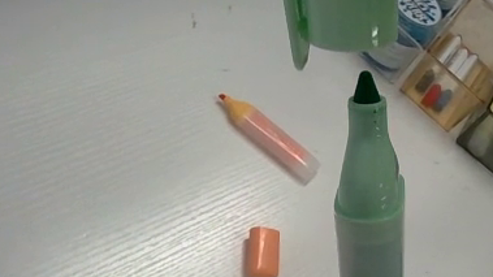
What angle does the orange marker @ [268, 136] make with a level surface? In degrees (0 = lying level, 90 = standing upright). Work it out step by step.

Ends: left [219, 94]; right [314, 175]
Axis, right to left (right, down, forward): (-0.75, -0.64, 0.16)
Up: (0.27, -0.53, -0.80)
Result: 1°

